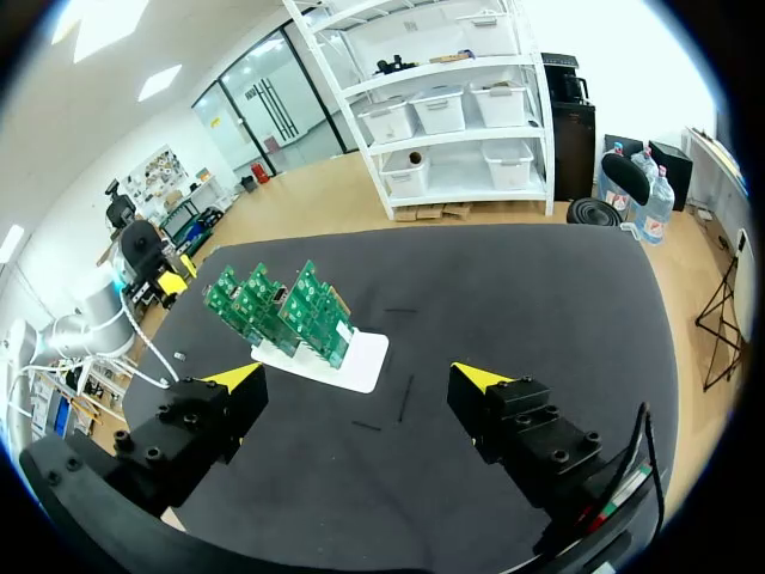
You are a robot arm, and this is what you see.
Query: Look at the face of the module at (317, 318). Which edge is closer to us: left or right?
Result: Left
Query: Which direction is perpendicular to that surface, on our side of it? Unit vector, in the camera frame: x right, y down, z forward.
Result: [0.91, 0.01, -0.41]
